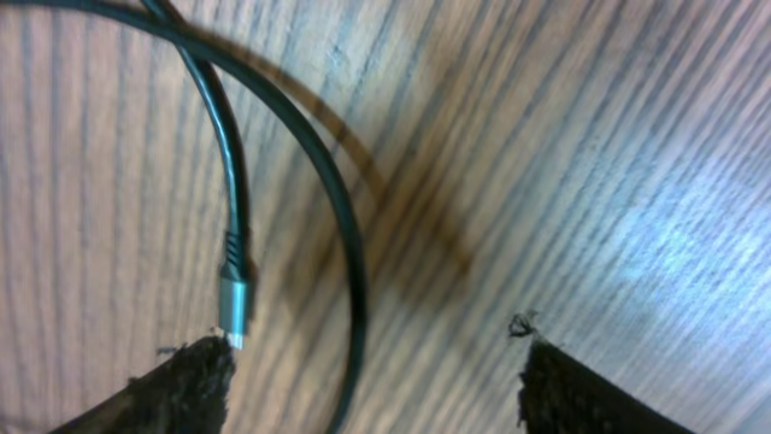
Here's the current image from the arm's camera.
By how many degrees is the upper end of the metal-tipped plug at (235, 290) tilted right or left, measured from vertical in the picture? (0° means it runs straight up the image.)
2° right
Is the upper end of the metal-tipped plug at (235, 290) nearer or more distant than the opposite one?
nearer
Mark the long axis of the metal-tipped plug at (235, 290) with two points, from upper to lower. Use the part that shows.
(238, 233) and (233, 349)
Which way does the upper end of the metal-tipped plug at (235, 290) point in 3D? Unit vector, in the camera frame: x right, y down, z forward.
[0.14, -0.95, -0.27]
